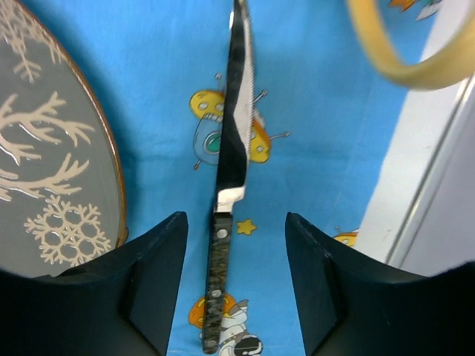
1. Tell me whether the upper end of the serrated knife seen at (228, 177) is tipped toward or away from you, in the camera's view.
toward
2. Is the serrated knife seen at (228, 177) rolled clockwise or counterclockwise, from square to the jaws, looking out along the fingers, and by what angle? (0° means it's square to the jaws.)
8 degrees CW
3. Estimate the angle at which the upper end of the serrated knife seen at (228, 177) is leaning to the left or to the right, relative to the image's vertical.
7 degrees right
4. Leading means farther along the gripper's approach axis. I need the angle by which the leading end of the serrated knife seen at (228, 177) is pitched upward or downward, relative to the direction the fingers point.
63 degrees up
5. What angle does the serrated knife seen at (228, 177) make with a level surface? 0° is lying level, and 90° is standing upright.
1 degree
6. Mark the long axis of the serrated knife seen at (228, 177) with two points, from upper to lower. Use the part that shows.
(249, 0) and (208, 354)
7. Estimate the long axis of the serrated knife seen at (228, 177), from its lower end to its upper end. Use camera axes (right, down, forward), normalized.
x=0.12, y=-0.92, z=-0.38
